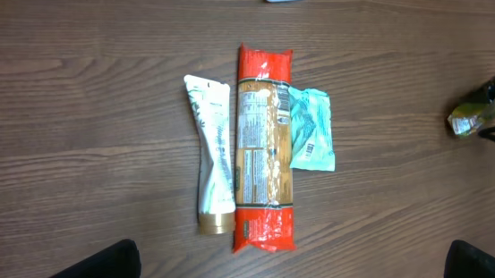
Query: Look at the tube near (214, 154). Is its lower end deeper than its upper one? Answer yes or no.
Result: No.
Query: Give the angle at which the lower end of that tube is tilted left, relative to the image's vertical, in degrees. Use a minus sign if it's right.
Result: -4
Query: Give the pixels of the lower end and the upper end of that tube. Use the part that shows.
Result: (219, 233) and (210, 75)
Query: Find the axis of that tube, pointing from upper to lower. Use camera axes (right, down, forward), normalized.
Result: [0.07, 0.98, -0.19]
